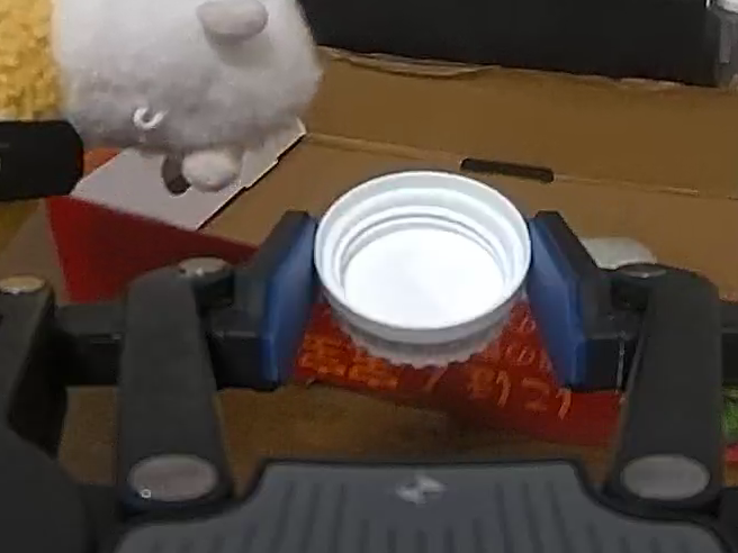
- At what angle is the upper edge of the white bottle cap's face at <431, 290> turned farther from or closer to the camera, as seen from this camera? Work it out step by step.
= Normal (right, down, forward): [-0.01, -0.65, -0.76]
Result: 40° farther from the camera
